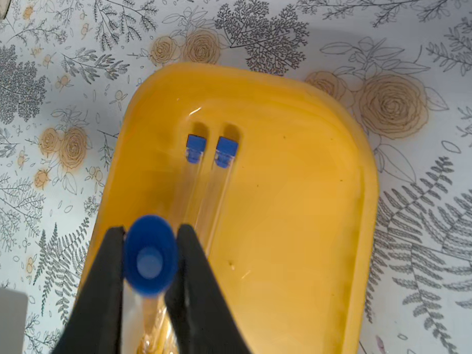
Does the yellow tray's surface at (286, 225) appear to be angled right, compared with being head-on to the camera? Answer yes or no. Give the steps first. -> Normal (right, down, forward): [-0.34, 0.00, -0.94]
Result: No.
